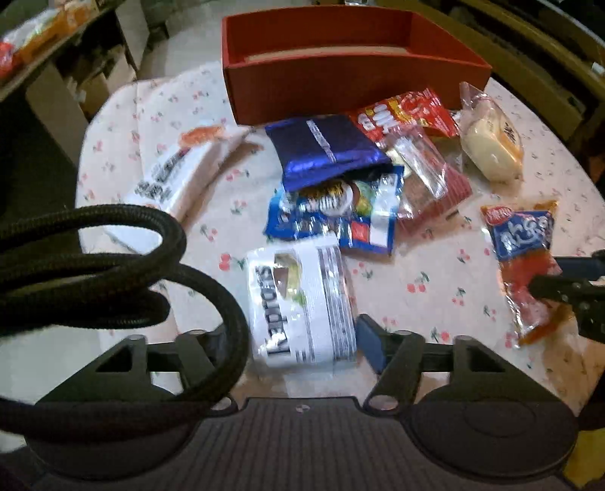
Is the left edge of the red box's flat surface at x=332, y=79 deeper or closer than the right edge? closer
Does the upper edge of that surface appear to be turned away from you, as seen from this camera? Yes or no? no
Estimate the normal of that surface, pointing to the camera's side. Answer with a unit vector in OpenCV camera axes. (0.22, 0.87, -0.43)
